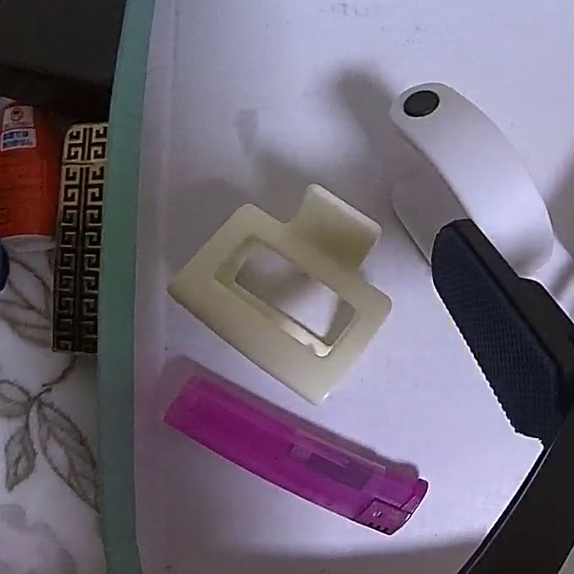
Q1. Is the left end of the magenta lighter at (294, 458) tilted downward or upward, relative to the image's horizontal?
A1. upward

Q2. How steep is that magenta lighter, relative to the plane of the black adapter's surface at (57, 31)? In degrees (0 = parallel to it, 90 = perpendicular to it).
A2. 16 degrees

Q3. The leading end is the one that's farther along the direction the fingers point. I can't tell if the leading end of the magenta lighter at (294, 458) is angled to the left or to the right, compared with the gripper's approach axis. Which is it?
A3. to the left

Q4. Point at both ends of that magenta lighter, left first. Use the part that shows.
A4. (178, 393) and (415, 510)

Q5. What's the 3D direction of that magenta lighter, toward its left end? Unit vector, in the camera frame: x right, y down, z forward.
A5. x=-0.87, y=-0.47, z=0.13

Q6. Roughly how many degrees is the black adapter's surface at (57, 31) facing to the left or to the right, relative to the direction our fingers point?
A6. to the right by 7 degrees

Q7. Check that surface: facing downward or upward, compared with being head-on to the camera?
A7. upward

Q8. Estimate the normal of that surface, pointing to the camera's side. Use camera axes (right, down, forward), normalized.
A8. x=0.22, y=-0.11, z=-0.97

